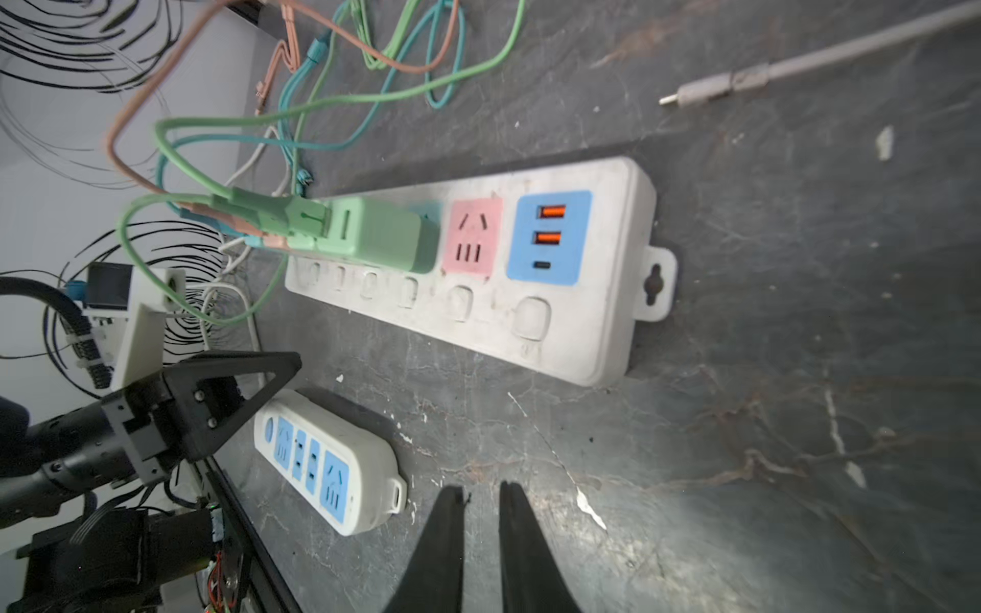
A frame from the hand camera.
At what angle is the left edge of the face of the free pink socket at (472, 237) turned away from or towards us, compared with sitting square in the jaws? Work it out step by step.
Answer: Normal (right, down, forward): (-0.63, -0.10, -0.77)
Line between the fingertips: (1.00, 0.00, 0.04)
Result: 42° away
